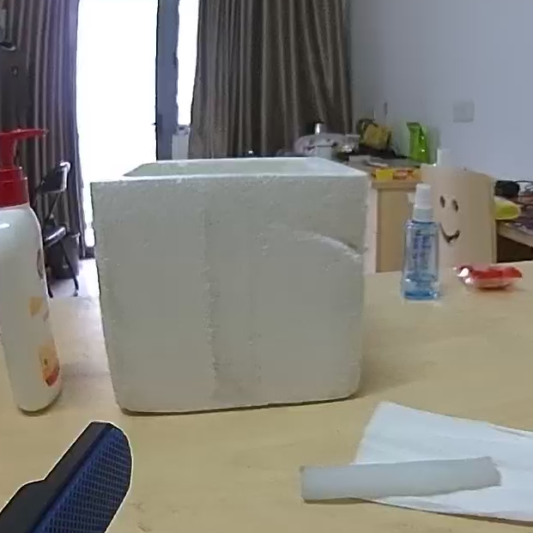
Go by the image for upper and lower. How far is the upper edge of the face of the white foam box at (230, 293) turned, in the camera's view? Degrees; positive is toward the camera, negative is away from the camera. 19
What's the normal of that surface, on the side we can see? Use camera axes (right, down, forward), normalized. x=0.11, y=0.27, z=-0.96
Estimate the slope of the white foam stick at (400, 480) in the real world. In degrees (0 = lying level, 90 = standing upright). 0°
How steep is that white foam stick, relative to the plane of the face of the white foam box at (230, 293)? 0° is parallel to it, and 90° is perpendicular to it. 10°
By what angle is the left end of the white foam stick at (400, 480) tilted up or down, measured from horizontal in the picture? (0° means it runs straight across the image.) down by 4°
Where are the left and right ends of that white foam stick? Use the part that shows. (301, 484) and (499, 471)
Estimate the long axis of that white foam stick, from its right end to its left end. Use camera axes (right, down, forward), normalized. x=-1.00, y=0.01, z=0.07
